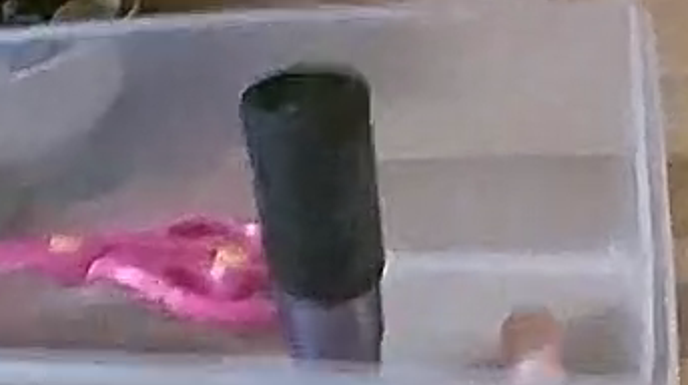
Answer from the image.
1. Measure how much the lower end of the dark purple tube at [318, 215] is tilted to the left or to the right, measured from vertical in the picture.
To the right by 7°.
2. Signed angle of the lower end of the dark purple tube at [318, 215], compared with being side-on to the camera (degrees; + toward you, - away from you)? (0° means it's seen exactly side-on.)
-30
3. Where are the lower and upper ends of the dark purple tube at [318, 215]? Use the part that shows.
[335, 364] and [299, 67]
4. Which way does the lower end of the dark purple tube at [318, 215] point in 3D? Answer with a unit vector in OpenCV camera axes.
[0.09, 0.87, 0.48]
